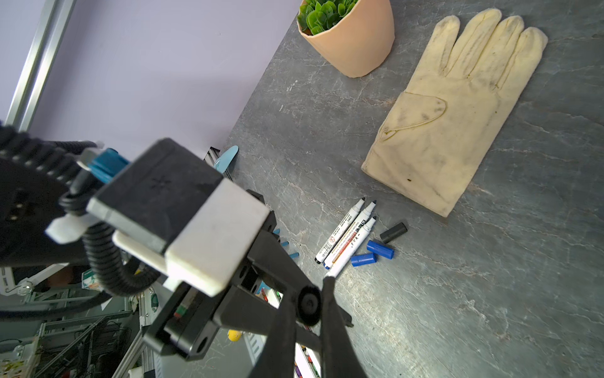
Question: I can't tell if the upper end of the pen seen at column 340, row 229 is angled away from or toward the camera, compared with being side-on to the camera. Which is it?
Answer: toward the camera

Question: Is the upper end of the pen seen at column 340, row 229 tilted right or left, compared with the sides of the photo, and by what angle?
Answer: right by 37 deg

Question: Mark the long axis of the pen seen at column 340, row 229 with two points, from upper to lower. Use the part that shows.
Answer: column 365, row 197 and column 316, row 262

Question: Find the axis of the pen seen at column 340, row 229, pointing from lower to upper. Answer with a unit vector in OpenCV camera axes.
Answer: x=0.58, y=-0.79, z=-0.19

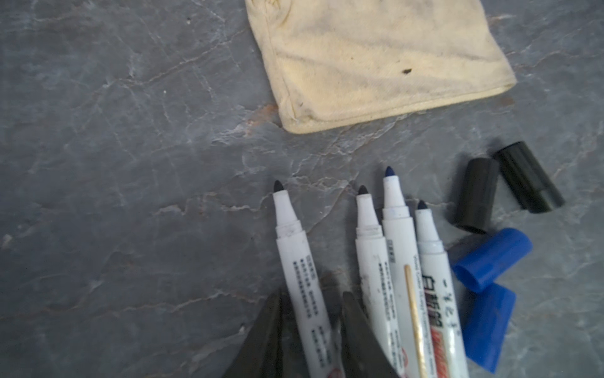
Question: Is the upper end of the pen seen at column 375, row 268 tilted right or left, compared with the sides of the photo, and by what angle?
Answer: left by 9 deg

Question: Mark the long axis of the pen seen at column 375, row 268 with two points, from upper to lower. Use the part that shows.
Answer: column 361, row 186 and column 393, row 376

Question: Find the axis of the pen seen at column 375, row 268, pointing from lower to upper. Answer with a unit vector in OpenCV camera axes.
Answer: x=-0.12, y=-0.98, z=0.18

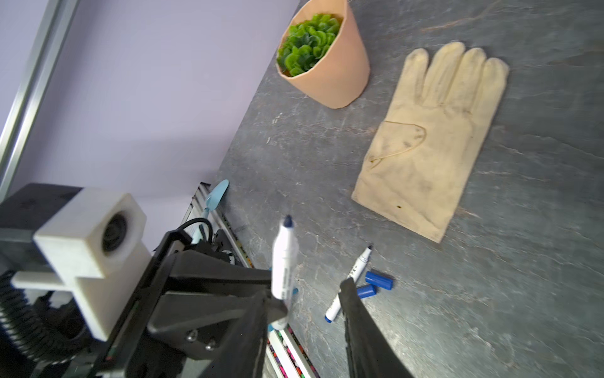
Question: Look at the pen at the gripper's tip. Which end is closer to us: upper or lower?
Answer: the upper end

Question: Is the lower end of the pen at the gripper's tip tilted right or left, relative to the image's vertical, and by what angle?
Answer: left by 4 deg

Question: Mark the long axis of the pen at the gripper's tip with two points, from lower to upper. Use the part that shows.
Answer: column 280, row 314 and column 286, row 215

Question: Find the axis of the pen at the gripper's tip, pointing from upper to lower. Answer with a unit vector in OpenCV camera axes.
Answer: x=-0.09, y=0.81, z=0.58

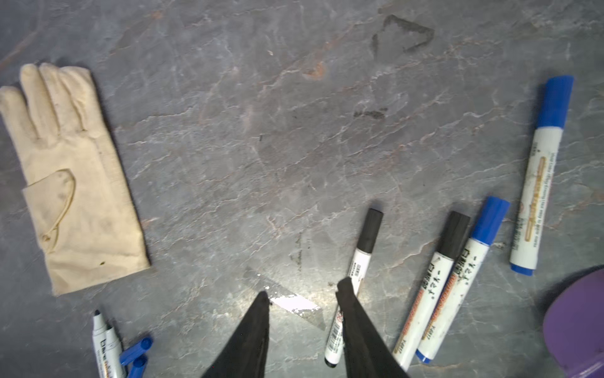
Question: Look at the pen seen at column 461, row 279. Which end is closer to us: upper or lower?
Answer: the upper end

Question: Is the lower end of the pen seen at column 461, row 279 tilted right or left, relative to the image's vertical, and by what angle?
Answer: left by 26 deg

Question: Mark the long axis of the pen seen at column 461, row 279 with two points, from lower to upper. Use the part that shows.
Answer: column 421, row 360 and column 500, row 198

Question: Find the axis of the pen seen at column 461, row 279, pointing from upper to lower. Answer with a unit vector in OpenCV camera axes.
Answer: x=-0.38, y=0.91, z=0.13

